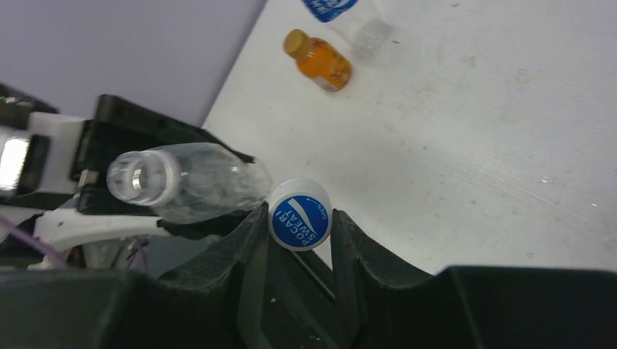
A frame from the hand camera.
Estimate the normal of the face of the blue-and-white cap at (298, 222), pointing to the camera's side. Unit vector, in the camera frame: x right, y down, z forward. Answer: [-0.02, 0.16, -0.99]
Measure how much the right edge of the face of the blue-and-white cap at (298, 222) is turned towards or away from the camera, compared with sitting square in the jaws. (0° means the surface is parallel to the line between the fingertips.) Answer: towards by 2°
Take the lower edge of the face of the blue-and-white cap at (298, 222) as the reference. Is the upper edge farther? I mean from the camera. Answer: no
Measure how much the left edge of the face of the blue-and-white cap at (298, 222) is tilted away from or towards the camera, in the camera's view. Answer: away by 3°
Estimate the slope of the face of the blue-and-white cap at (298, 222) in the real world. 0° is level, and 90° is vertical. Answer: 43°
